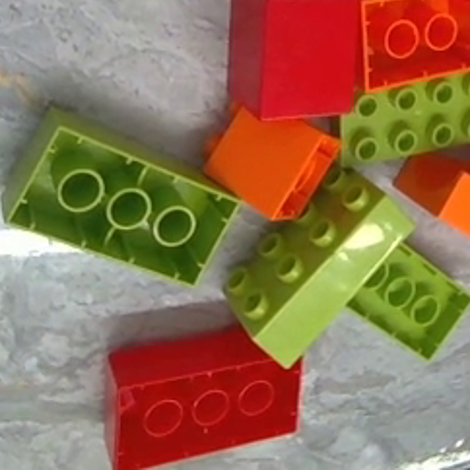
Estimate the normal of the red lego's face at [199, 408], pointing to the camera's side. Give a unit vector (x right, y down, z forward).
[0.33, 0.40, -0.86]
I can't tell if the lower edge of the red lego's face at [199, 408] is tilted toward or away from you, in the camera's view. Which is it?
away
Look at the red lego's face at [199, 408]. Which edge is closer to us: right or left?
left
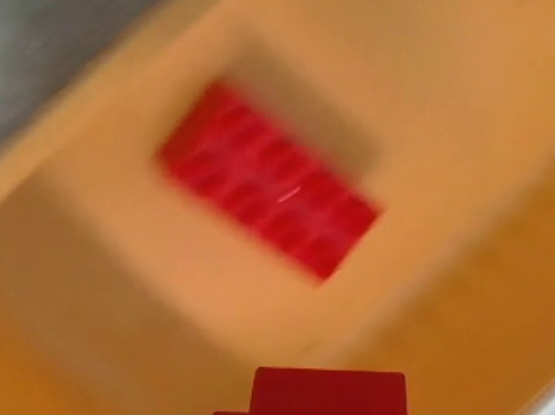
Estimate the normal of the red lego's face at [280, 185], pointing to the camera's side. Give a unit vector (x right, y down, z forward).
[0.34, 0.38, -0.86]
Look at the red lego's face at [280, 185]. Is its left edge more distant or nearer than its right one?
nearer
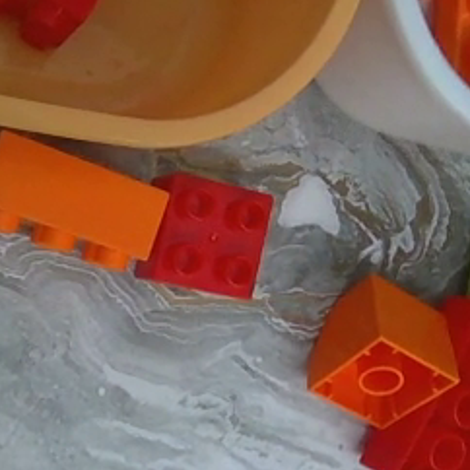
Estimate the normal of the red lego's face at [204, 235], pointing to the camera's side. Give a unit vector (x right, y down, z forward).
[0.41, -0.01, -0.91]
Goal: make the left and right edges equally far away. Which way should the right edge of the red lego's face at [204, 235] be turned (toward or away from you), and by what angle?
turn it 22° toward me
